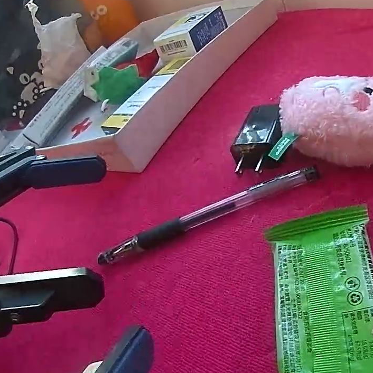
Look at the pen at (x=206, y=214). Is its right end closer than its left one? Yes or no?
yes
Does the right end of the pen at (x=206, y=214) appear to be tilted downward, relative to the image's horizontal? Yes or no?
no
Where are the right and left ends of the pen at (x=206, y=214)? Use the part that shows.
(x=317, y=170) and (x=98, y=262)
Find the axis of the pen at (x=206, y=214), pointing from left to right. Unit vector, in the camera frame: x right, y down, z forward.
x=0.89, y=-0.39, z=-0.24
